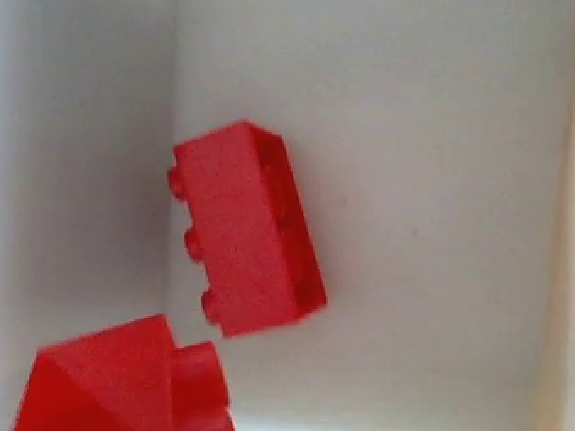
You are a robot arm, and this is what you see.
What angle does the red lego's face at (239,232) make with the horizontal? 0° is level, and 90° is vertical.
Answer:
1°.
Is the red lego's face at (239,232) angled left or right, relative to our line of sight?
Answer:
Left.
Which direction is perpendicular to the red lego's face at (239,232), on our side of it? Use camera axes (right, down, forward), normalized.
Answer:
x=-0.24, y=0.00, z=-0.97
